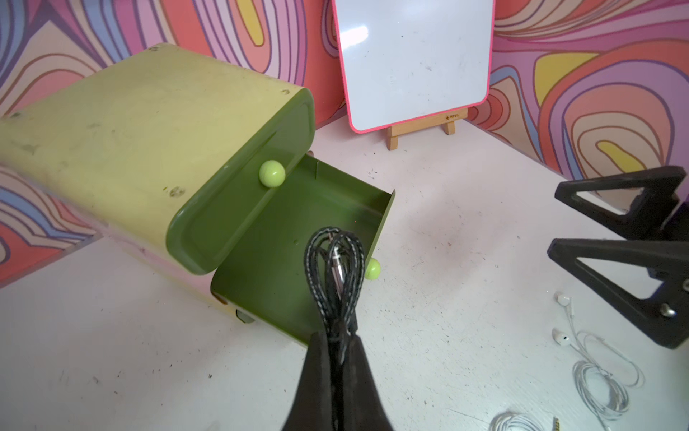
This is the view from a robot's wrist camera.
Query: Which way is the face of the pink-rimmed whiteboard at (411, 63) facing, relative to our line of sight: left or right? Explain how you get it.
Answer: Normal (right, down, forward): [0.33, 0.36, -0.88]
Result: Right
